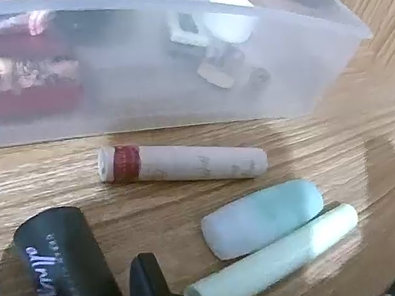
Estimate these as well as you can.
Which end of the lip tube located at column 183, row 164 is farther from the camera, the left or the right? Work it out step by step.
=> Ends: right column 268, row 163; left column 97, row 165
Axis, left to right (right, down, forward): [0.87, 0.00, 0.49]
Result: Right
